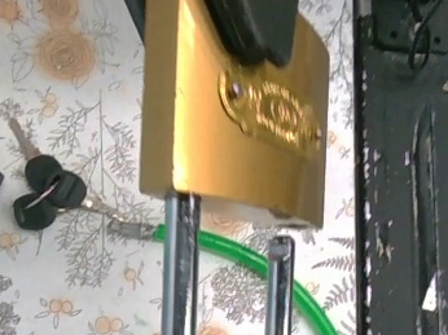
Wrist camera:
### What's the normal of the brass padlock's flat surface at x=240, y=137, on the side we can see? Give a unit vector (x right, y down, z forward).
x=0.73, y=-0.11, z=-0.68

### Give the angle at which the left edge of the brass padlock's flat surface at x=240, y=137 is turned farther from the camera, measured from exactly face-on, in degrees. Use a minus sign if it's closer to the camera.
-49

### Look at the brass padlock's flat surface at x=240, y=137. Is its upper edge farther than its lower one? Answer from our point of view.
yes

